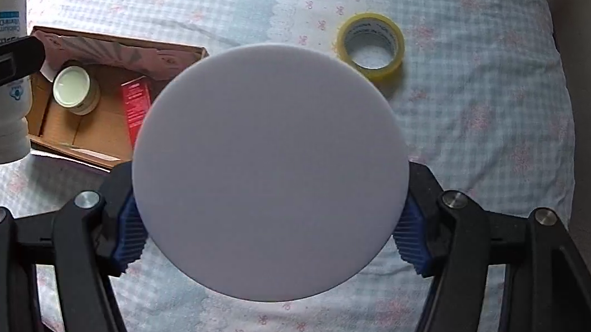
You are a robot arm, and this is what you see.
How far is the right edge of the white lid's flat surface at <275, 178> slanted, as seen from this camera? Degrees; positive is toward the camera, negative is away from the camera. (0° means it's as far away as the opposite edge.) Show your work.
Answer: Normal (right, down, forward): [0.06, 0.17, -0.98]
Result: 0
